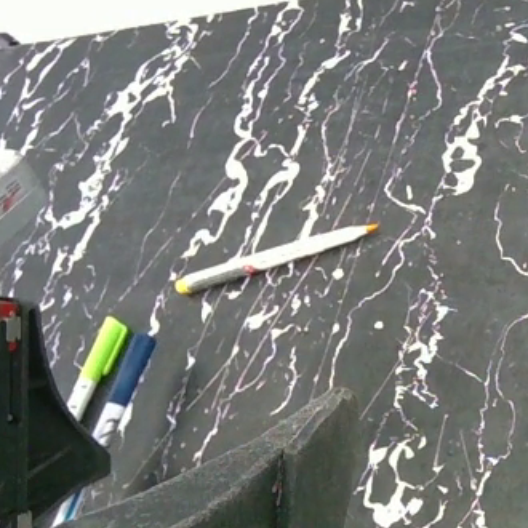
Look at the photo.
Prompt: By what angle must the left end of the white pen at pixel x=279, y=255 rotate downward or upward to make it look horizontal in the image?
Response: turn it up by 17°

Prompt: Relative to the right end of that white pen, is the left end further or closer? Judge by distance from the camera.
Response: further

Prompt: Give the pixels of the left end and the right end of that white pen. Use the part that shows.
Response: x=175, y=287 and x=377, y=226

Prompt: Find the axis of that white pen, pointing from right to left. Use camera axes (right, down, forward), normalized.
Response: x=-0.84, y=0.28, z=0.47

